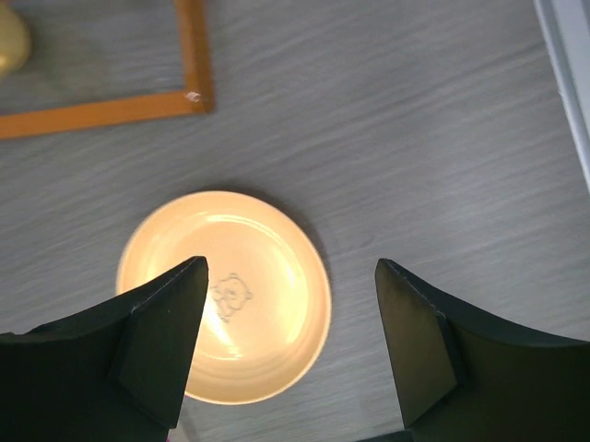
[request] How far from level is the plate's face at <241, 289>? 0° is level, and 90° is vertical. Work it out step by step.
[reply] Normal (right, down, forward): [-0.04, 0.11, -0.99]
Up: [-0.12, 0.12, -0.99]
Result: 5 deg
